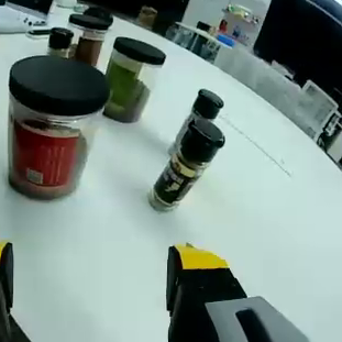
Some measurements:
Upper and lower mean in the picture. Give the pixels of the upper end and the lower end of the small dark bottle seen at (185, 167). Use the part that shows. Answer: (213, 123) and (154, 208)
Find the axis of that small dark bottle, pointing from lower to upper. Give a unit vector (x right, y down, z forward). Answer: (0.47, -0.69, -0.55)
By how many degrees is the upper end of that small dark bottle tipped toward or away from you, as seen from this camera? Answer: toward by 32 degrees
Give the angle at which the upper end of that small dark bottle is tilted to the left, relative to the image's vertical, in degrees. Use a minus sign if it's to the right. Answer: -35
